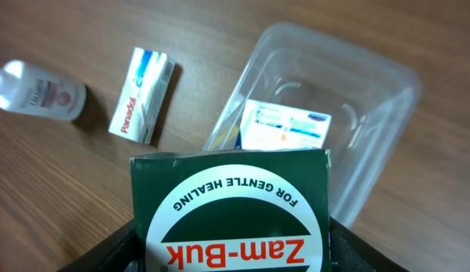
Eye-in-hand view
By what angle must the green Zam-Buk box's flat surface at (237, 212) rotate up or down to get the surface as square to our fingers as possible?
turn it down by 25 deg

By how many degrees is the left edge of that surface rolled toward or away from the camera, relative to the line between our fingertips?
toward the camera by 3 deg

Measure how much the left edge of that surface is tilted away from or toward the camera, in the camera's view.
toward the camera by 3 deg

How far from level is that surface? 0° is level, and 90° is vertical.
17 deg

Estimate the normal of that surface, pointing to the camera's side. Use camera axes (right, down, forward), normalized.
[0.03, 0.00, -1.00]

